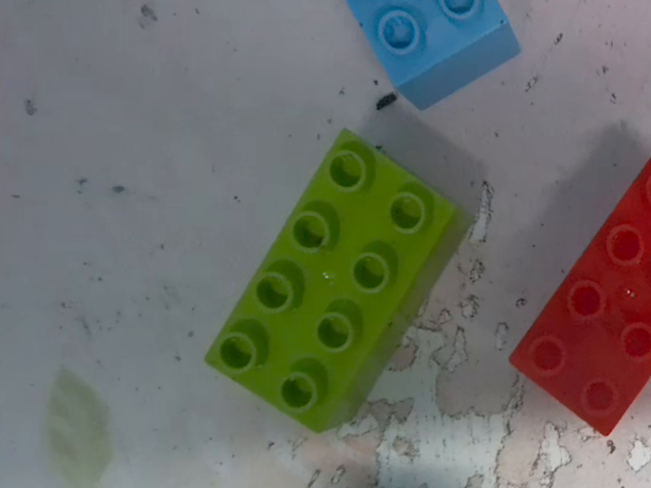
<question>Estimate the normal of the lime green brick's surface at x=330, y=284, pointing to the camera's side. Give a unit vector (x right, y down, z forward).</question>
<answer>x=-0.43, y=-0.07, z=-0.90</answer>
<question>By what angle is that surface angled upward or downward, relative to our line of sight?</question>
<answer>1 deg up</answer>
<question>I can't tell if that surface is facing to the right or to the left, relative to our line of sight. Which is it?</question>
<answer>Left</answer>
